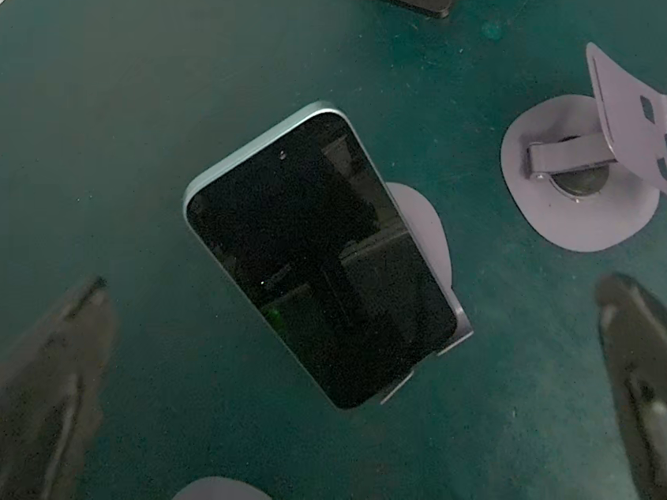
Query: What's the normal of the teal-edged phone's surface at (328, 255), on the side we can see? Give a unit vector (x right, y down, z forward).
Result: (0.26, 0.64, -0.72)
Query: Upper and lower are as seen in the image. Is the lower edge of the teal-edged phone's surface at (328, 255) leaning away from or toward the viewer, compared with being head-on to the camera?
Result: away from the viewer
